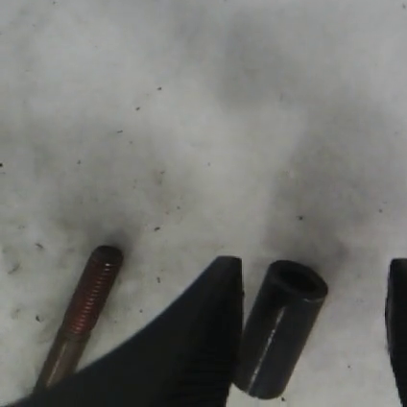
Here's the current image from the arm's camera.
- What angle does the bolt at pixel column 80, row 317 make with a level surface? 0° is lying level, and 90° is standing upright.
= 4°.
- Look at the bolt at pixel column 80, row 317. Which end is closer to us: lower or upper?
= Upper.
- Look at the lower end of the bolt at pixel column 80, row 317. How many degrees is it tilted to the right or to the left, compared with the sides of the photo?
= 24° left.
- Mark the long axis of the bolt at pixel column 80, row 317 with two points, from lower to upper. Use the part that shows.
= column 45, row 396 and column 113, row 246
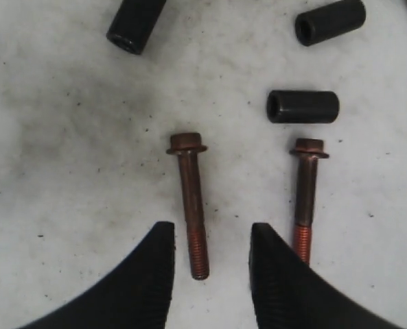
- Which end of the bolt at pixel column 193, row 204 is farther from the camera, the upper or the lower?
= Lower.
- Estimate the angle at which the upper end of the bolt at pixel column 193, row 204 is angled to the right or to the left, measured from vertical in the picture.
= 6° left.
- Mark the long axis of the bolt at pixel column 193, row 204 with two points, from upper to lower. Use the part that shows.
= column 186, row 133 and column 200, row 280
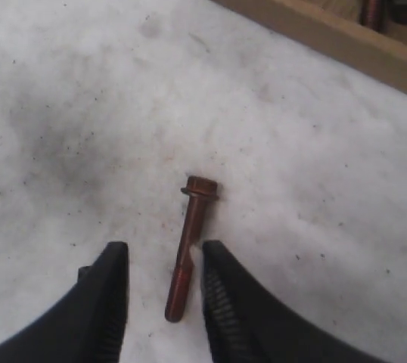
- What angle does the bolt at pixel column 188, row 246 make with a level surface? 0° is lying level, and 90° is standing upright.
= 4°.
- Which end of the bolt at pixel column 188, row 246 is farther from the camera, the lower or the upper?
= Lower.
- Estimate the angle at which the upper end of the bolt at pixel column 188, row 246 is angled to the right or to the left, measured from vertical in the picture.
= 13° right.
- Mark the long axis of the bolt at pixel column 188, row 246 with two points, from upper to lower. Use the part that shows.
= column 204, row 178 and column 170, row 321
